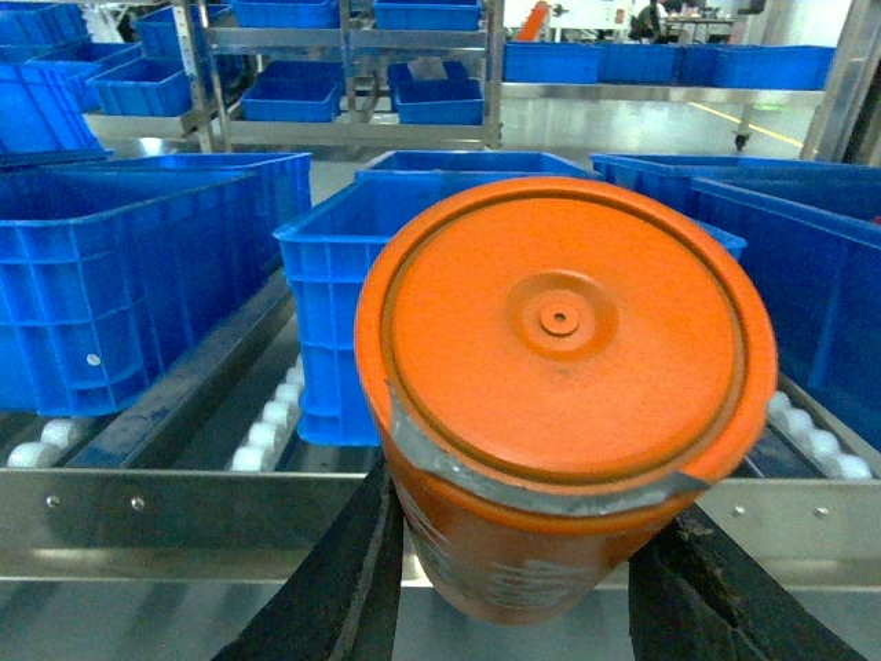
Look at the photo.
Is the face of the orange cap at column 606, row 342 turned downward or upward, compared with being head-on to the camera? upward
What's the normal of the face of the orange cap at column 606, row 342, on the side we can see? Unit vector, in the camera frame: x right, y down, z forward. x=0.03, y=-0.34, z=-0.94
